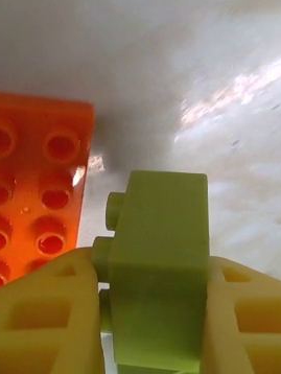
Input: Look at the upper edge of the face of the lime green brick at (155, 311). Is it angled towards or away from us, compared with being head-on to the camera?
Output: towards
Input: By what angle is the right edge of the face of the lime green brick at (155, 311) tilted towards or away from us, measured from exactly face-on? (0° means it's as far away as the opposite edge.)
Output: 5 deg towards
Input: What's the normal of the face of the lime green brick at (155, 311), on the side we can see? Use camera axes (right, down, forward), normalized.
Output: [-0.09, 0.54, -0.83]
